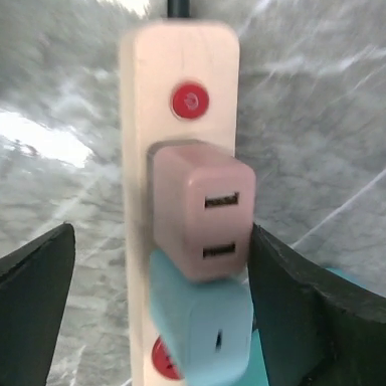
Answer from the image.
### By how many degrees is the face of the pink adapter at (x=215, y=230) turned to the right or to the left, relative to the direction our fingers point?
right by 19 degrees

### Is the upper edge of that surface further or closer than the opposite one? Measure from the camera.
closer

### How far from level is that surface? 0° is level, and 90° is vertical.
17 degrees

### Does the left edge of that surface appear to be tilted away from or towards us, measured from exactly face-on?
towards

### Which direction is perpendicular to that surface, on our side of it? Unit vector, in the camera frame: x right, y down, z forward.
[0.32, 0.33, -0.89]

